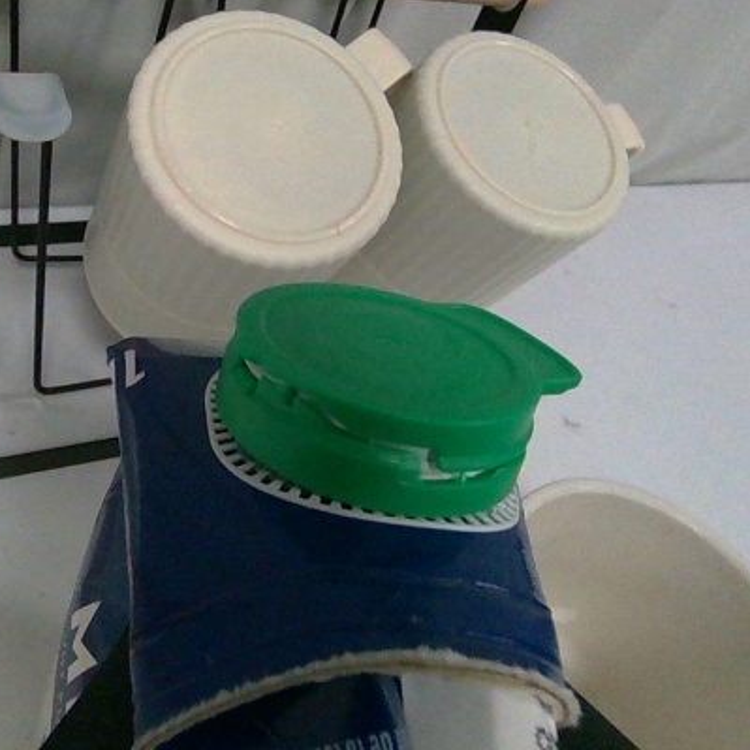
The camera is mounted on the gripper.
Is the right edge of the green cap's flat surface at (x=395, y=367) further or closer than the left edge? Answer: Further.
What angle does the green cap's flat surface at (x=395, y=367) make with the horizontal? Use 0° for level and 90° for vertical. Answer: 21°.
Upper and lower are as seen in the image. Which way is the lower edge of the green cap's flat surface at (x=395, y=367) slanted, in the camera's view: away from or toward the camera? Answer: Toward the camera.
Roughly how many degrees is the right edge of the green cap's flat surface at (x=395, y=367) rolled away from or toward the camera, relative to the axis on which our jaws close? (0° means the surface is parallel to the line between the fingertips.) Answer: 5° away from the camera.
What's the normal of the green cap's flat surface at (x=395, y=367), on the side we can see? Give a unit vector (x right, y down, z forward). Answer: x=0.22, y=-0.85, z=-0.48
